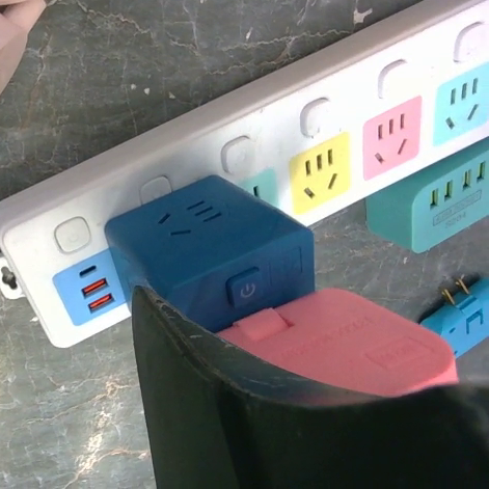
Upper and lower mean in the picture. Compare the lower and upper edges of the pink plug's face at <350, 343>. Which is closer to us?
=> The lower edge
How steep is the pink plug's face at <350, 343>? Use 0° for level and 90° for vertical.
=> 80 degrees
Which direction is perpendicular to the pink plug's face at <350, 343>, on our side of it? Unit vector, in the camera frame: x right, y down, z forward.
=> [-0.15, -0.89, -0.43]
